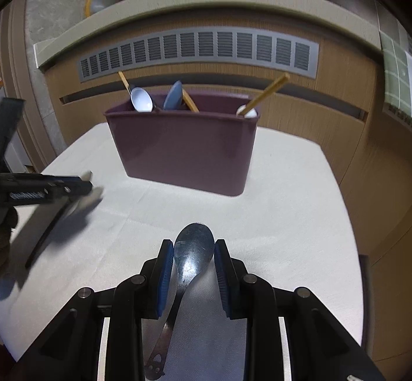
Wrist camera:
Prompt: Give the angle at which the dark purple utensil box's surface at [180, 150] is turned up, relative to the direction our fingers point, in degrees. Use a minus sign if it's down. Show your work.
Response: Normal (right, down, forward): [-0.28, 0.68, -0.68]
Fingers: [-0.07, -0.21, 0.97]
Result: -34

